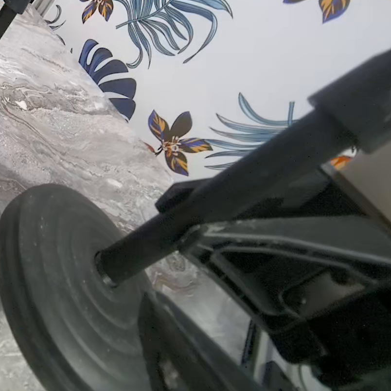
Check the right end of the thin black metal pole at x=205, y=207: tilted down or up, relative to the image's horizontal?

up

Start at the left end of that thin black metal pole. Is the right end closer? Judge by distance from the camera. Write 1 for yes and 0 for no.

1

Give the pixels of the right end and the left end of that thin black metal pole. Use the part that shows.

x=338, y=123 and x=100, y=273

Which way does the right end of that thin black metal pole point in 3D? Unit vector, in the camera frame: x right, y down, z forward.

x=0.80, y=-0.57, z=-0.19

